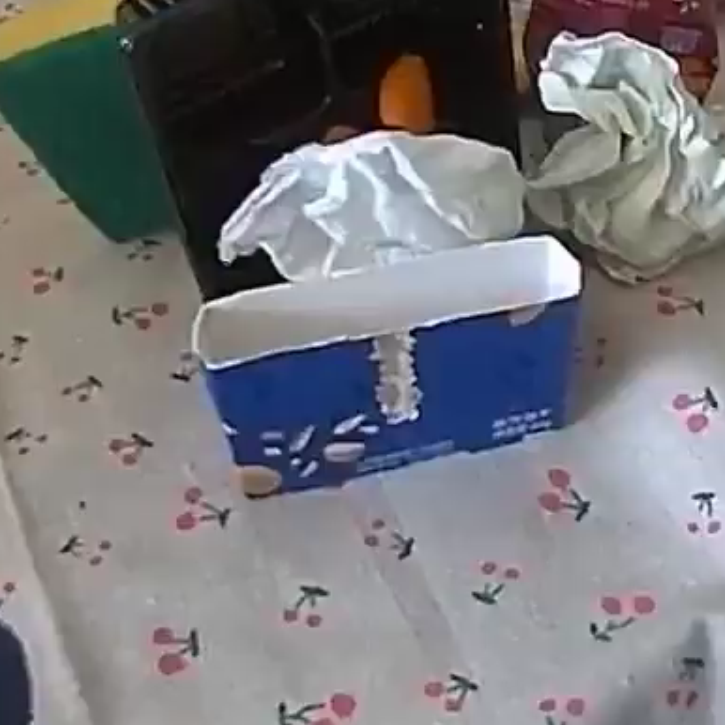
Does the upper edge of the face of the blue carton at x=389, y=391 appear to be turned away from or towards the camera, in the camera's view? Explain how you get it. Normal (right, down, forward): (0.22, 0.73, -0.64)
Result: towards the camera
